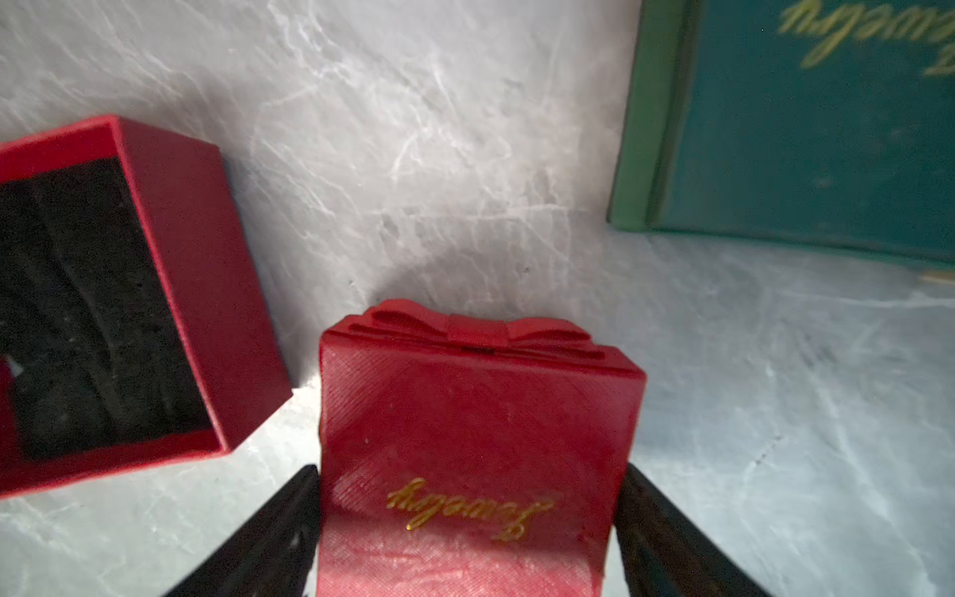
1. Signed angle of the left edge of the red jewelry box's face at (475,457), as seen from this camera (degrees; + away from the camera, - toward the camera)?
-1
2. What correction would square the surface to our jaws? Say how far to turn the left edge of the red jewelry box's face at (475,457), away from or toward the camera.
0 degrees
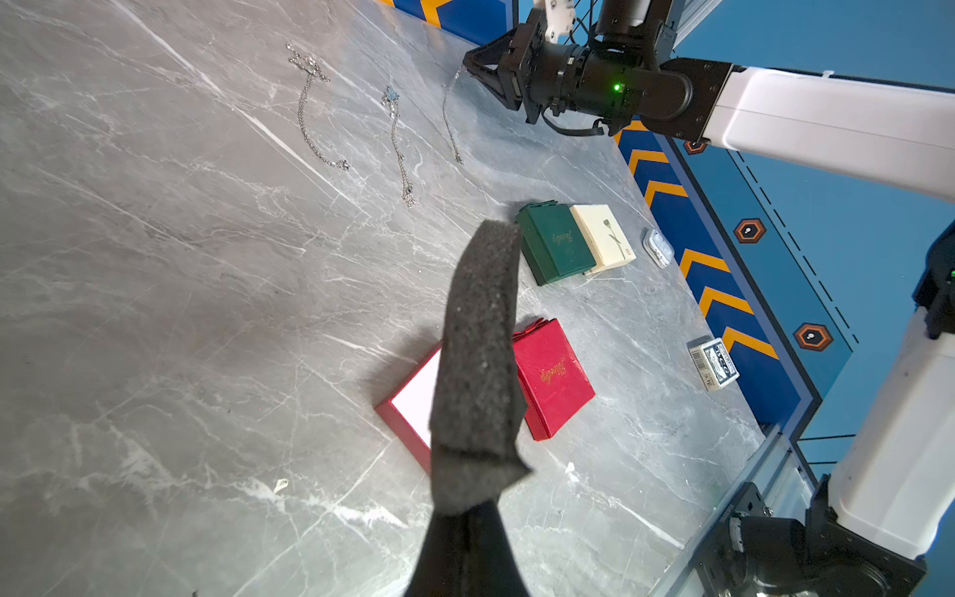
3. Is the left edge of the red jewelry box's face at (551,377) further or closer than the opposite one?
closer
